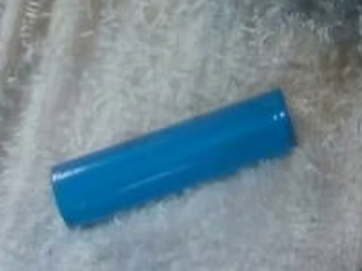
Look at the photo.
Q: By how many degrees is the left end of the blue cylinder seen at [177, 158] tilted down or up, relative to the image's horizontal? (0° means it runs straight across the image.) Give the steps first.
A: Ends: left [56, 202]; right [289, 117]
Result: down by 20°
